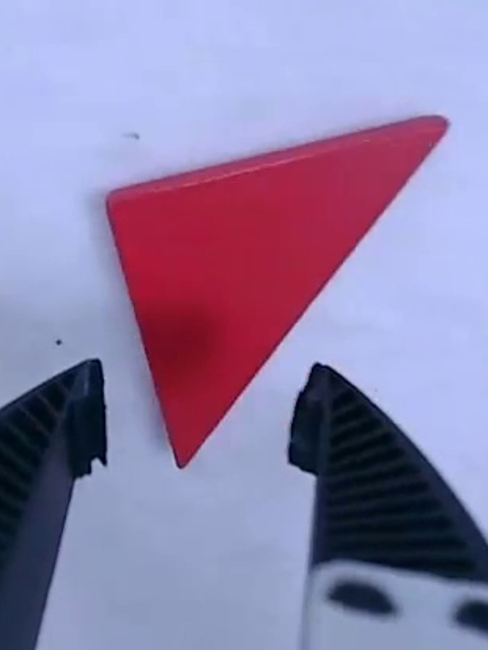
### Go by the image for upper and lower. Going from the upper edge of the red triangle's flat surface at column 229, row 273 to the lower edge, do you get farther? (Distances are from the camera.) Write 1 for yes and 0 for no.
1

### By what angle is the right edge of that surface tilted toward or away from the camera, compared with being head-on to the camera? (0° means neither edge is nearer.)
6° away.

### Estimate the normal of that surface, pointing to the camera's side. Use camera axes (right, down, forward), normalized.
[0.11, 0.47, -0.88]

